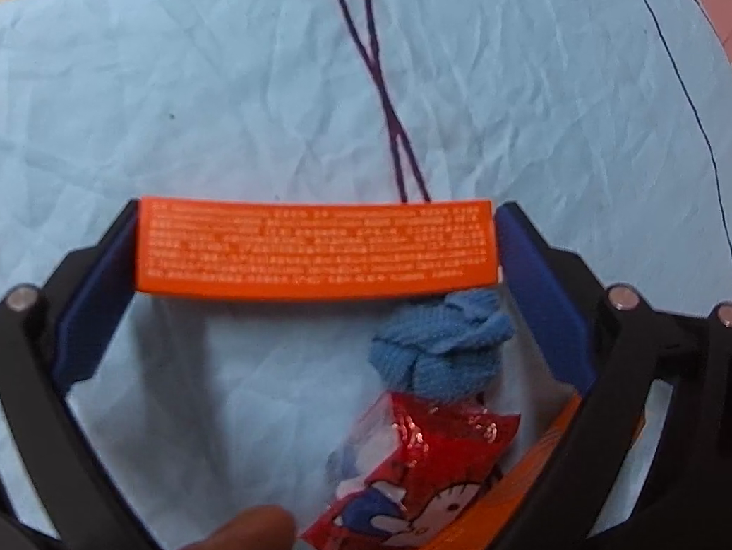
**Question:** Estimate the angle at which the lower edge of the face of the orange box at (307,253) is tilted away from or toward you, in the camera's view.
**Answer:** 8 degrees toward

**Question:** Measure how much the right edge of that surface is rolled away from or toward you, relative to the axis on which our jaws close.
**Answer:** 6 degrees away

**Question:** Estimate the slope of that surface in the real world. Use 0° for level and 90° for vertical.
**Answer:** 7 degrees

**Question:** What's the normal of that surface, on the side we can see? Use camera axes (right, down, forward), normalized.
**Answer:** [0.21, -0.09, -0.97]

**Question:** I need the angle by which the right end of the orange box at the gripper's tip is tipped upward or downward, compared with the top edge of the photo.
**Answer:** 0 degrees

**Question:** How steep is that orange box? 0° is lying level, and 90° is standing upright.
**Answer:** 2 degrees

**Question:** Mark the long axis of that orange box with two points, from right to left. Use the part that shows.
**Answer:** (497,244) and (136,244)

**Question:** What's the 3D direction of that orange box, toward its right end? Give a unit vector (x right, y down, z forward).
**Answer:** [0.98, -0.03, 0.22]

